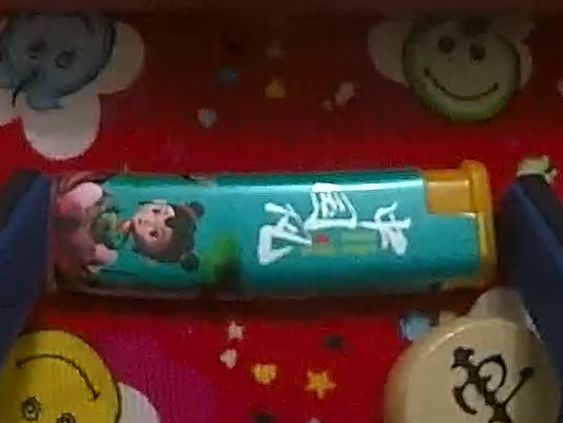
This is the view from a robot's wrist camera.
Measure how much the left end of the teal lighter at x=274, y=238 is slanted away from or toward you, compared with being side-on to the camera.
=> 0°.
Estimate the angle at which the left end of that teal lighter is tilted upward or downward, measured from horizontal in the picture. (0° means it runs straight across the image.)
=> Up by 1°.
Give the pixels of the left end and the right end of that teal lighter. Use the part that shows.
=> x=55, y=226 and x=493, y=232
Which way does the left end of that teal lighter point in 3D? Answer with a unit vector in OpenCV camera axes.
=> (-1.00, -0.01, -0.01)
